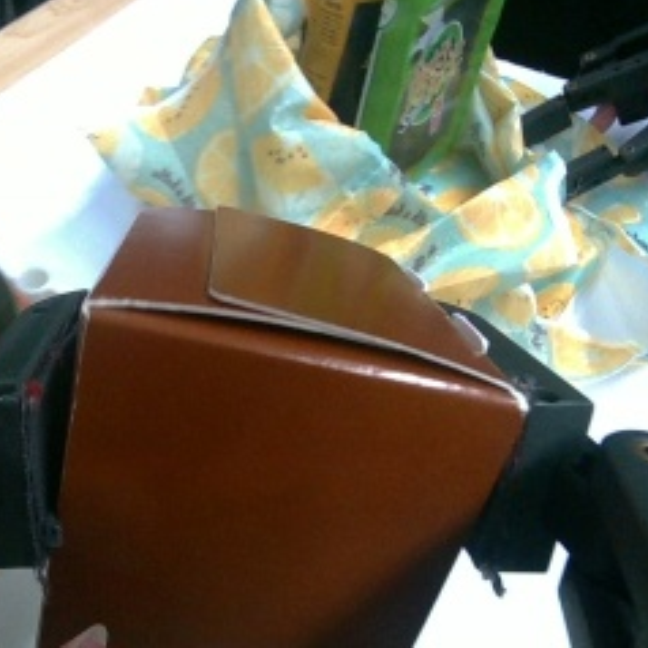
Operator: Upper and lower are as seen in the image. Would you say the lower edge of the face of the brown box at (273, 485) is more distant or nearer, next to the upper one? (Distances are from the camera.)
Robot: more distant
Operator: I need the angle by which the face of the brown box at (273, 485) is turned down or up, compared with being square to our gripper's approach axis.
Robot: 3 degrees down
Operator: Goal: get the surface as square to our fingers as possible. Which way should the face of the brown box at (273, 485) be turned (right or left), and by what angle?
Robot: turn it 3 degrees right
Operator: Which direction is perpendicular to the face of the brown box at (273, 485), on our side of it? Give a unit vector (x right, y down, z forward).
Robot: (0.16, 0.35, -0.92)
